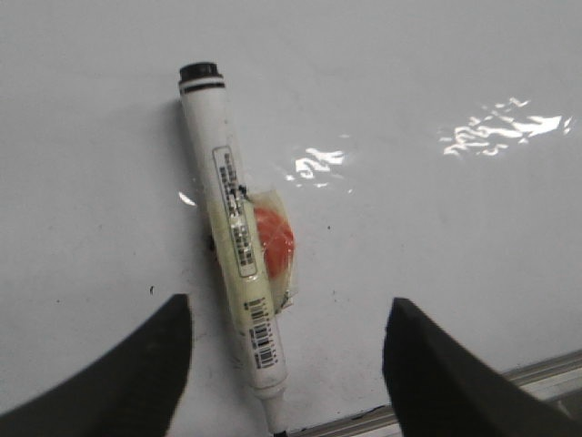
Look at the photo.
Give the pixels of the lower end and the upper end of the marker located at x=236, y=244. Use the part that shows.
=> x=281, y=435 and x=193, y=63
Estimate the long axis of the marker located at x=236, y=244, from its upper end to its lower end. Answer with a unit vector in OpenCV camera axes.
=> x=0.22, y=0.97, z=0.12
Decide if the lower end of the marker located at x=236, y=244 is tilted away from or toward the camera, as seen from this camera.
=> Away
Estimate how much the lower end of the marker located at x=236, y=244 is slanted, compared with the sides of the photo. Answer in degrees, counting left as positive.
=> -13
